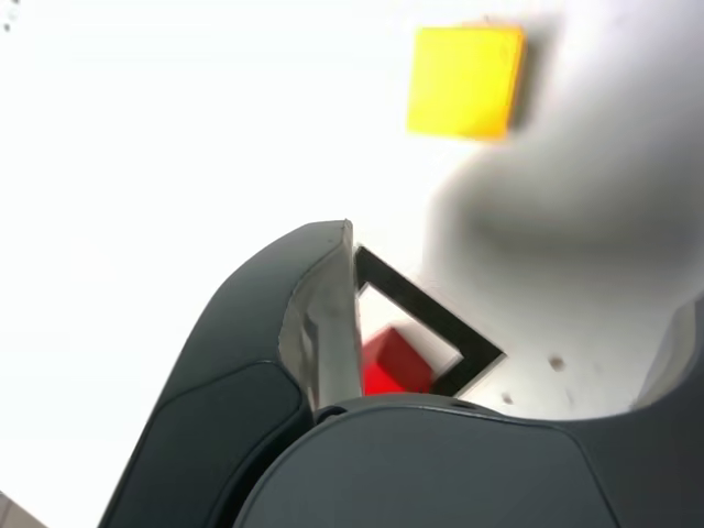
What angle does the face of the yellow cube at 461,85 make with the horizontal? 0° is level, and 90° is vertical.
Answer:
4 degrees
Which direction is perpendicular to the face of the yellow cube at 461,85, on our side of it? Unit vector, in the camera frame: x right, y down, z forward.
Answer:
(-0.32, 0.34, -0.88)
